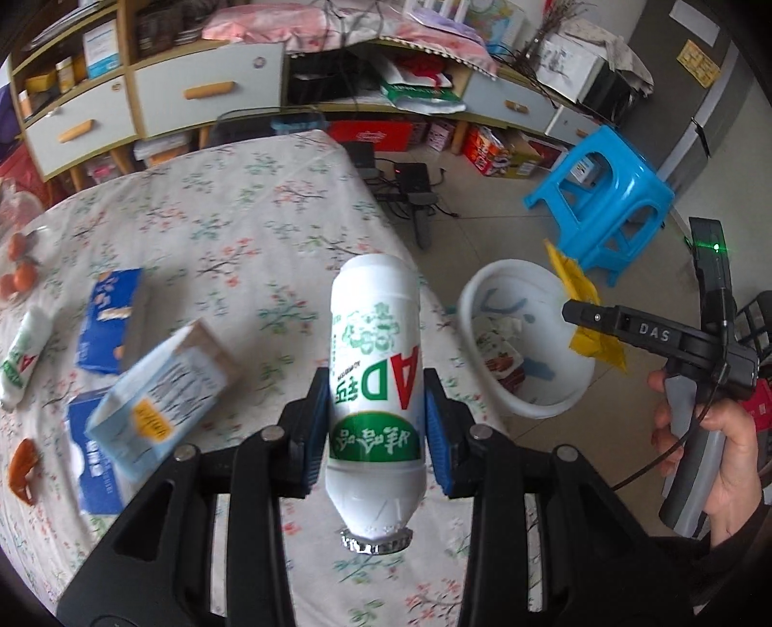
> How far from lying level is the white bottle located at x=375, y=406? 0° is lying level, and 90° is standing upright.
5 deg
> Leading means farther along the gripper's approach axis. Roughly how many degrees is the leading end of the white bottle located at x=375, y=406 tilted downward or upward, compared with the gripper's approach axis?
upward by 50 deg
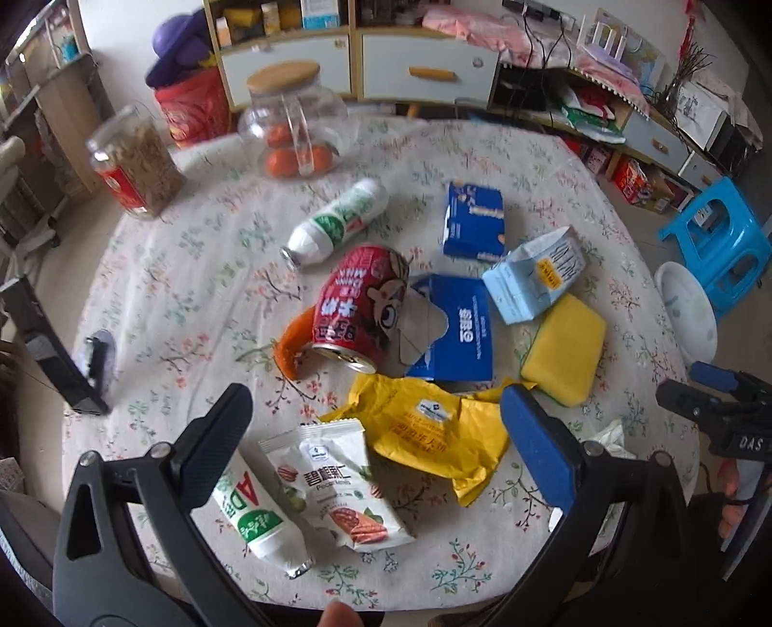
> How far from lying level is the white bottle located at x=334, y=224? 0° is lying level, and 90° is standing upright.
4 deg
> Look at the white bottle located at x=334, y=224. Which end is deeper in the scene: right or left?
the right end
